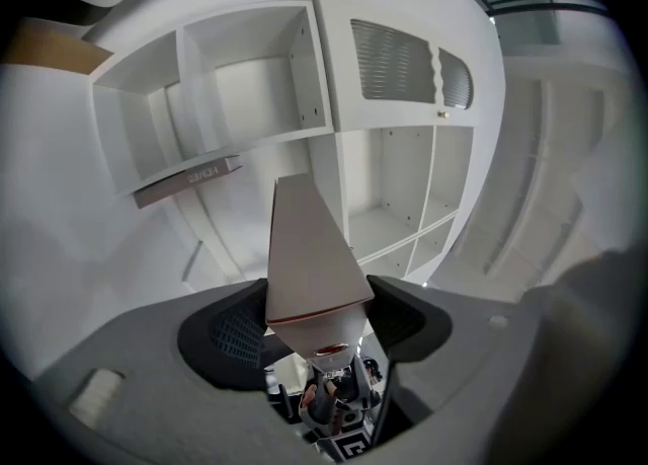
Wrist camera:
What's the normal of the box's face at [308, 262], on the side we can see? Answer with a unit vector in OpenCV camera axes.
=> [-0.12, -0.76, -0.64]
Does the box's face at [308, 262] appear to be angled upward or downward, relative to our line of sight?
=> upward
